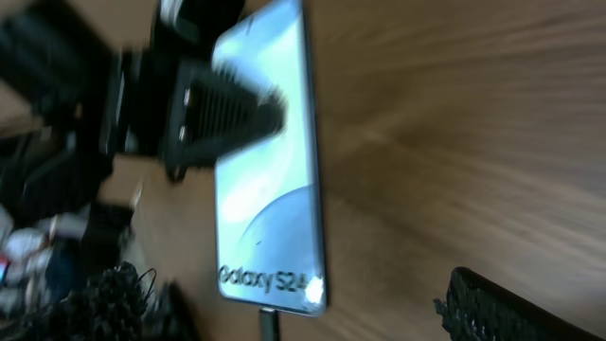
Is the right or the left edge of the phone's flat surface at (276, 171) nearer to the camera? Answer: the right edge
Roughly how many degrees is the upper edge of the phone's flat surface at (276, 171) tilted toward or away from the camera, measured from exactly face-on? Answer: away from the camera by 3 degrees
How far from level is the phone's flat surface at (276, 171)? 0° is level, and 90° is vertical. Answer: 16 degrees
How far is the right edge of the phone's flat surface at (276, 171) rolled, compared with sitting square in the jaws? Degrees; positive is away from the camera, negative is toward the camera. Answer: -38
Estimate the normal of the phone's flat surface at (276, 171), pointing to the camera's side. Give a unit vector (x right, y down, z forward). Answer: (-0.61, -0.05, -0.79)
